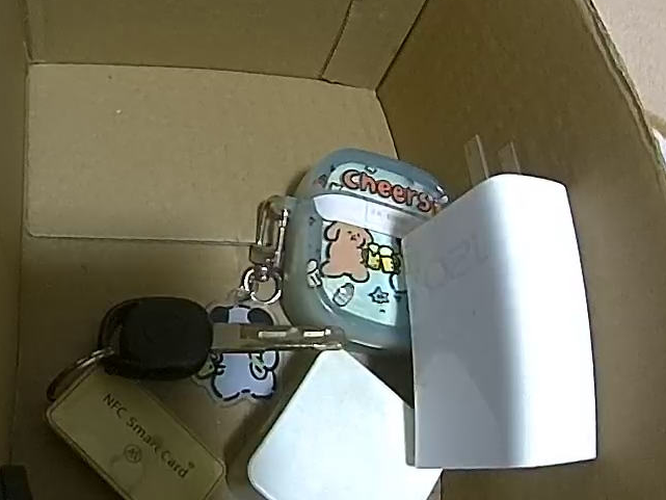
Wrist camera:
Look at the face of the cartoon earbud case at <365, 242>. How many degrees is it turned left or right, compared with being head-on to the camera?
right by 20°

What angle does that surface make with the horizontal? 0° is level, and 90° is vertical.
9°

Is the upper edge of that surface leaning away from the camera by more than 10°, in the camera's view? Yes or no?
yes

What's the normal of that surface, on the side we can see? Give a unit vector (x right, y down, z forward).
(0.27, -0.31, -0.91)

